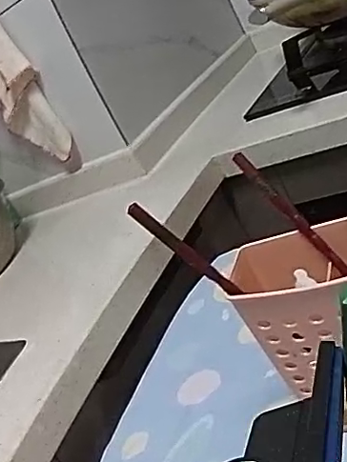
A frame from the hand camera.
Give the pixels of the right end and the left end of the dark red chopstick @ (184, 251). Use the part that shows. (241, 296) and (128, 206)
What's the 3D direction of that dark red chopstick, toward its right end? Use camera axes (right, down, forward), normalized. [0.76, 0.61, 0.23]
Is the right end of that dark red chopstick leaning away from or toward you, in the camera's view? away
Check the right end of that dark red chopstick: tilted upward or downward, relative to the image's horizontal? down
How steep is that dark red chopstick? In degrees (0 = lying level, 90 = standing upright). 69°
